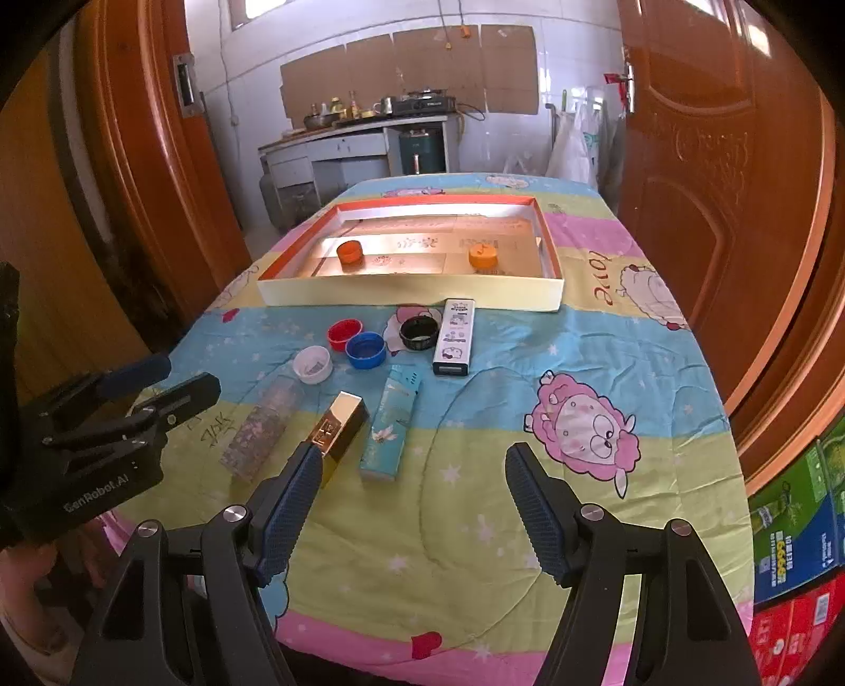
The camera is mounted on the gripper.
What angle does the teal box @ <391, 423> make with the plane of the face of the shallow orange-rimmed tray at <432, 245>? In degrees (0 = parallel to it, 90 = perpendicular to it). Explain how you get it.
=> Ends: upper <408, 366>; lower <374, 480>
Axis, lower to upper (right, down, forward): [0.18, -0.64, 0.75]
Other normal: [-0.10, -0.73, -0.68]
Result: 3 deg
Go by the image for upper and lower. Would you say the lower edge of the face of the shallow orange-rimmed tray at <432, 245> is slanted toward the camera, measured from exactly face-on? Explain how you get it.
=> Normal (right, down, forward): [-0.10, -0.73, -0.68]
Result: yep
